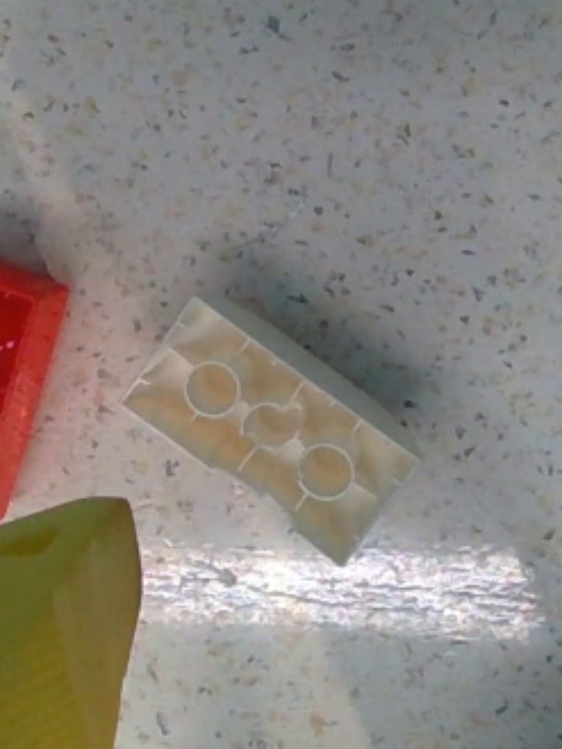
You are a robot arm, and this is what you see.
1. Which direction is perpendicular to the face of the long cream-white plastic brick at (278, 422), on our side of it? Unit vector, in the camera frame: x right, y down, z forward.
(-0.15, 0.28, -0.95)
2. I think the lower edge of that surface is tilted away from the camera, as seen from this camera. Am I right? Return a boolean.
true
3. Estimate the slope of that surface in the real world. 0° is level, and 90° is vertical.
4 degrees
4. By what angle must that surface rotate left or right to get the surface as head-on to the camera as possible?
turn it 9 degrees right
